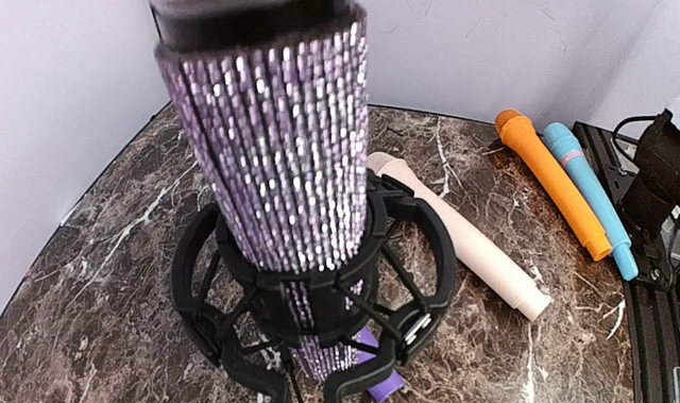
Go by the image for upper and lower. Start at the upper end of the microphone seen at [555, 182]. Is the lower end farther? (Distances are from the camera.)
no
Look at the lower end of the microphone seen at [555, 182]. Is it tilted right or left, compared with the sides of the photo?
right
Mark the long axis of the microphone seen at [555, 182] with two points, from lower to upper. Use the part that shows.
[605, 257] and [500, 112]
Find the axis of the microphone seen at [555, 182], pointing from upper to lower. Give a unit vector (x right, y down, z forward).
(0.23, 0.72, -0.65)
